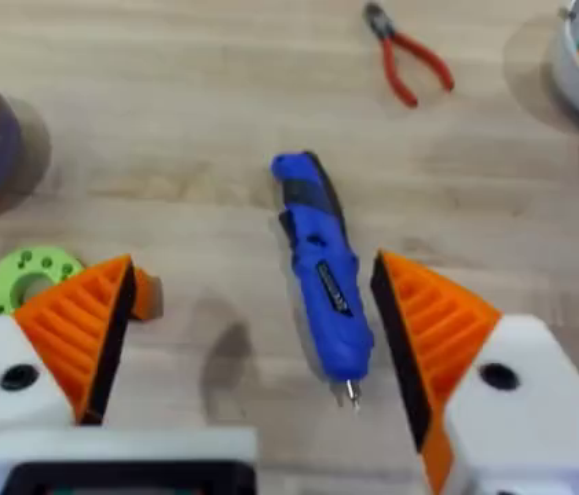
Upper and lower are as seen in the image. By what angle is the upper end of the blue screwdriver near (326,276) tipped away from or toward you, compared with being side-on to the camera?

away from me by 16 deg

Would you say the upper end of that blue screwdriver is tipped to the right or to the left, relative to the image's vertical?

to the left

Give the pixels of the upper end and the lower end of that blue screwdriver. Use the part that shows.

(297,150) and (357,409)

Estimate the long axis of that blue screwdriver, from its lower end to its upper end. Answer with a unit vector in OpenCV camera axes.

x=-0.19, y=-0.92, z=0.33

